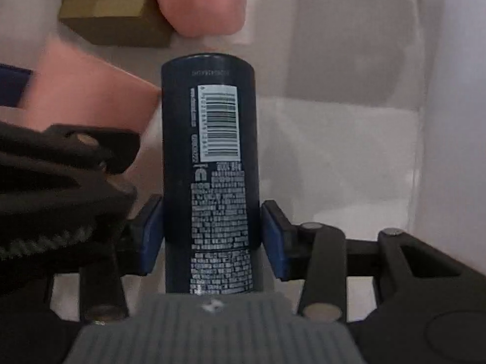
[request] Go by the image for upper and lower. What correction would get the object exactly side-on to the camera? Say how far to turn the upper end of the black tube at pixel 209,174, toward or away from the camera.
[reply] Turn it 3° toward the camera
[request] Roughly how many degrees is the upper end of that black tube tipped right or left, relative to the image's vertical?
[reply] 0°
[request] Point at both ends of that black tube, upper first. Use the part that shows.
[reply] 210,53 and 208,293
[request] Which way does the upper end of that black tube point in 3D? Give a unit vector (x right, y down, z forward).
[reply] x=0.00, y=-1.00, z=0.03
